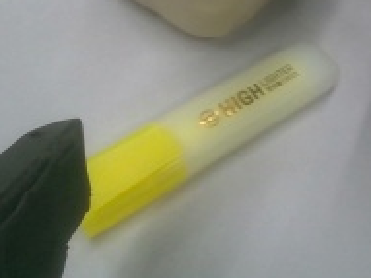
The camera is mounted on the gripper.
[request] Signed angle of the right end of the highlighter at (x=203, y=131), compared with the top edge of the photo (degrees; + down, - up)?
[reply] -31
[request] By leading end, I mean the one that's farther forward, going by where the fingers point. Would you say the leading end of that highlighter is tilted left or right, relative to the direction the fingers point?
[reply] Right
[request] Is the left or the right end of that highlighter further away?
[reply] Right
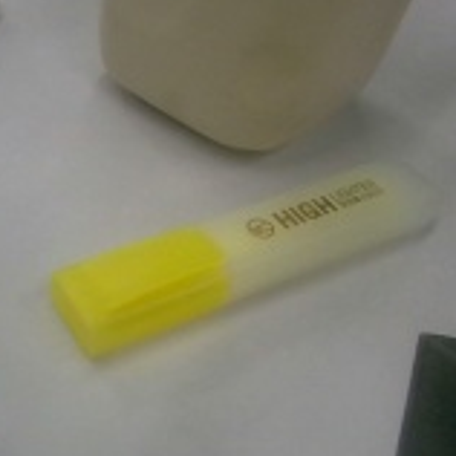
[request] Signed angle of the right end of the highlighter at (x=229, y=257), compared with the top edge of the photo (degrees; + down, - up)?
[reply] -20
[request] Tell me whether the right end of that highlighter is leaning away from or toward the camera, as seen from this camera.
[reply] Away
